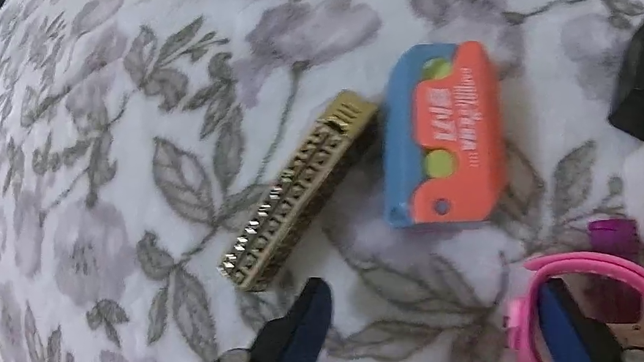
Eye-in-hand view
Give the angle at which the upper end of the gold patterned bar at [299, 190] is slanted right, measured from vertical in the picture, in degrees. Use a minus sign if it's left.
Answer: 35
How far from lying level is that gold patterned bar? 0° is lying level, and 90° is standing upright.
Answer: 0 degrees.
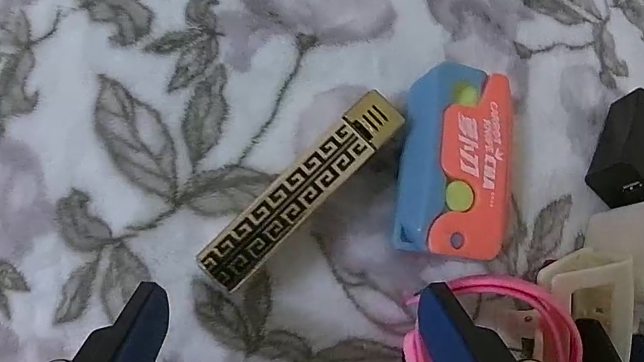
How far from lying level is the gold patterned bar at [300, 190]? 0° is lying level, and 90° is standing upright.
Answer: 1 degree.
